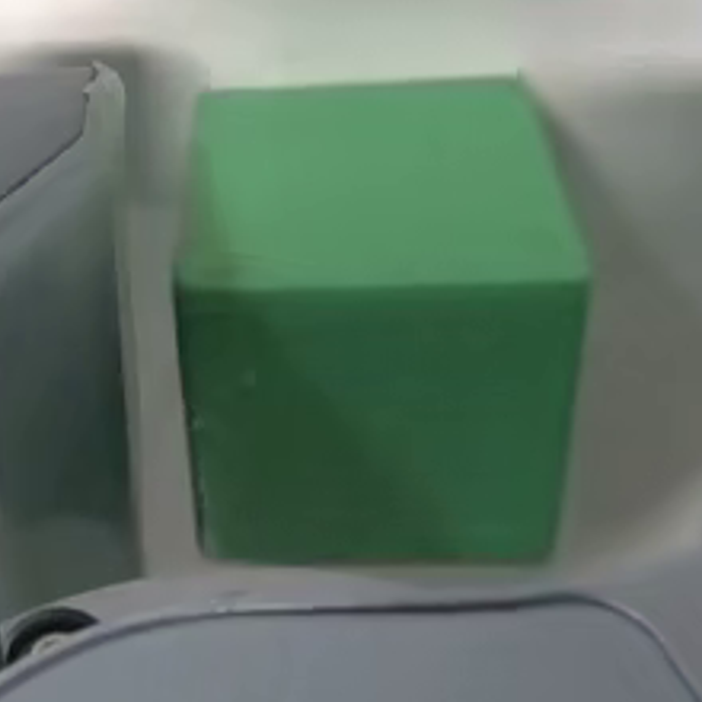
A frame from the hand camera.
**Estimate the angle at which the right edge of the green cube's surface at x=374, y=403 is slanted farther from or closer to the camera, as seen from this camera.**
farther by 5 degrees

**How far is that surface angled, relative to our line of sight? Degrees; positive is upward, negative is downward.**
-41

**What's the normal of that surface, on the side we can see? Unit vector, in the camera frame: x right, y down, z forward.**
(0.06, 0.62, -0.79)

